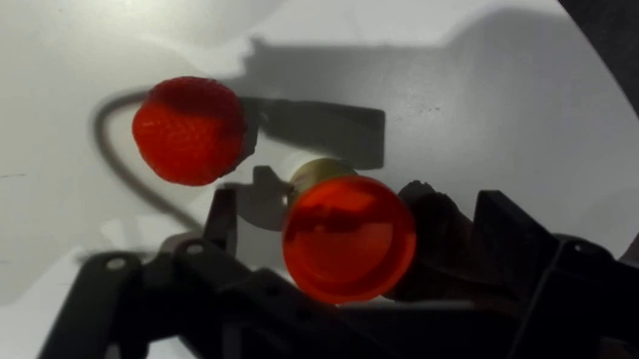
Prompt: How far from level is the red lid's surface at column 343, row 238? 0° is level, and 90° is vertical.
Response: 2 deg

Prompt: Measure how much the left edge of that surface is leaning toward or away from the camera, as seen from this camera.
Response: toward by 12 deg

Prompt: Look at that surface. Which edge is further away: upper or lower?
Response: lower

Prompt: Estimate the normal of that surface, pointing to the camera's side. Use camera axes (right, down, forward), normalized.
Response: [0.15, 0.29, -0.95]

